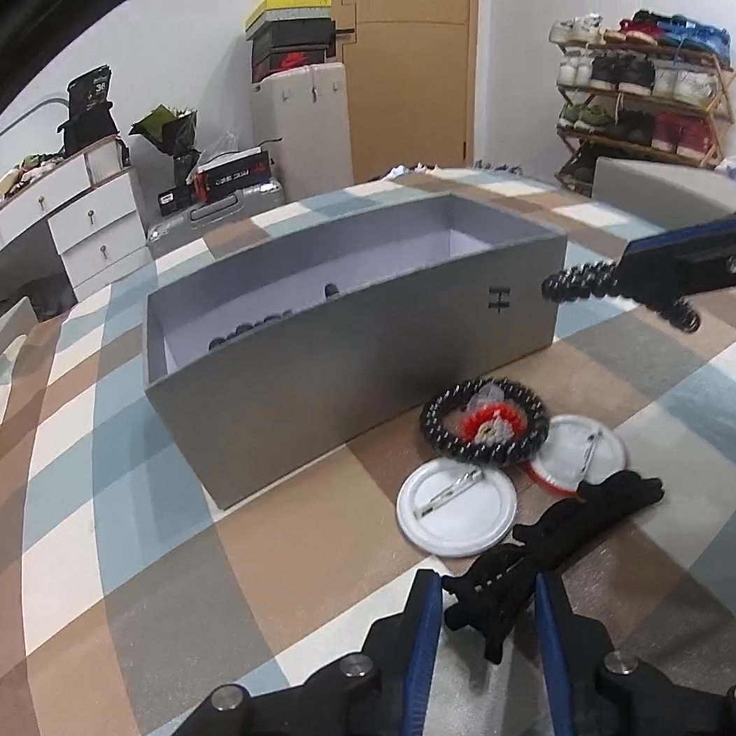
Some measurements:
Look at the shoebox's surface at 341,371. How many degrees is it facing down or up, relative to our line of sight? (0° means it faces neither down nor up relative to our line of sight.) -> 30° down
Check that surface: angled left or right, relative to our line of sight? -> right
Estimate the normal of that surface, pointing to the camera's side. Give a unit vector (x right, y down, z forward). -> (0.45, 0.46, -0.77)
